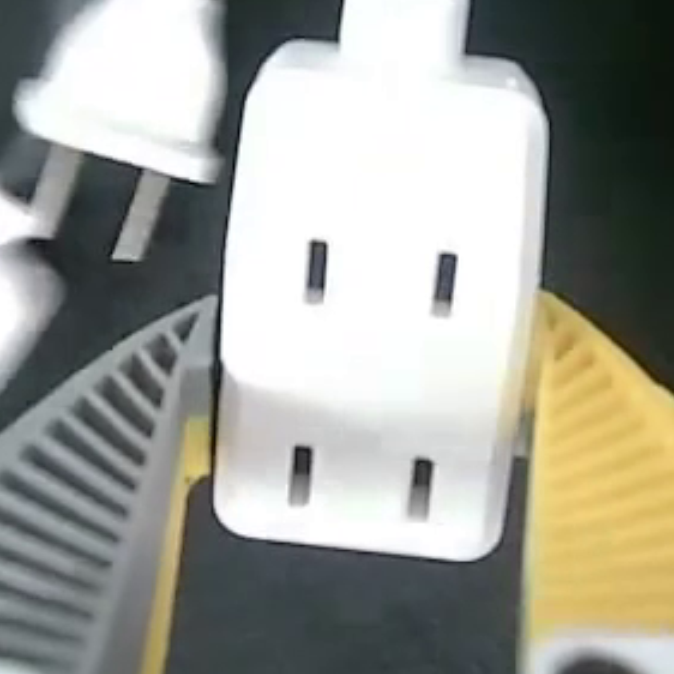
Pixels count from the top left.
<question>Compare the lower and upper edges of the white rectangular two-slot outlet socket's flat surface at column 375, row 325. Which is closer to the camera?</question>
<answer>upper</answer>
